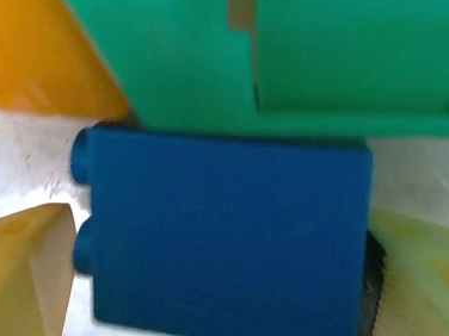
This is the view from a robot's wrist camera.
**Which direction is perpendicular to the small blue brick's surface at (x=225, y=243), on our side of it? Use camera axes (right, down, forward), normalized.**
[-0.10, 0.36, -0.93]

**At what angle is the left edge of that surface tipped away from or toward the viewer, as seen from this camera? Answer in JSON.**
{"direction": "away", "degrees": 7}

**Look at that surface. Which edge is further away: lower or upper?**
The lower edge

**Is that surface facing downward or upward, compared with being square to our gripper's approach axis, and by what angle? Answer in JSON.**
{"direction": "up", "degrees": 19}

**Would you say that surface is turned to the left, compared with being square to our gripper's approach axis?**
Yes

